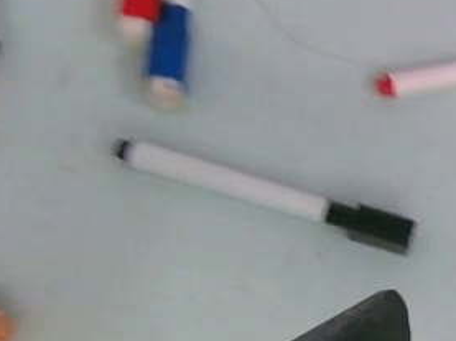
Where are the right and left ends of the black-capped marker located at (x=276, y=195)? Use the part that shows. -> (x=412, y=238) and (x=116, y=146)
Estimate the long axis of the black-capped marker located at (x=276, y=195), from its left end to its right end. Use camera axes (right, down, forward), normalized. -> (0.92, 0.31, -0.22)
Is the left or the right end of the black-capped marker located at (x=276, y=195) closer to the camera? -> Right
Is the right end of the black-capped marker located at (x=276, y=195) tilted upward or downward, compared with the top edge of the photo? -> Down
